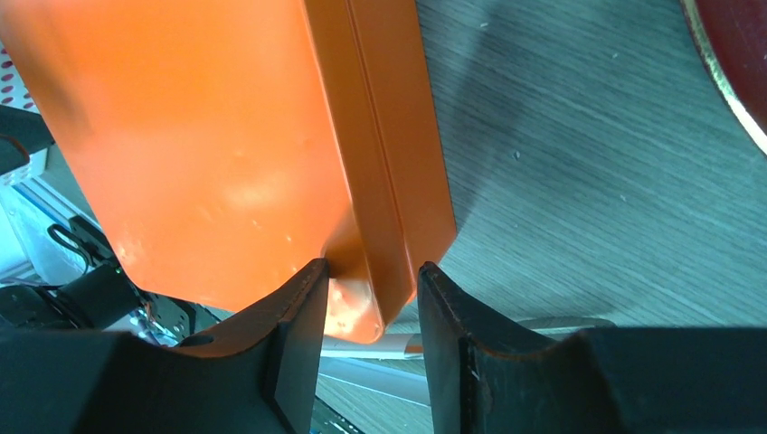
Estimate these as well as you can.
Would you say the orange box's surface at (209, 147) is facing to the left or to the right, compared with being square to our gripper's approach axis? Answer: left
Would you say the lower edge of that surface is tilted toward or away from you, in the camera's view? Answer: away
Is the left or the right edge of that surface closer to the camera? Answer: right
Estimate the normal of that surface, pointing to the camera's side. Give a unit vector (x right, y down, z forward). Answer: x=-0.48, y=0.43, z=-0.76
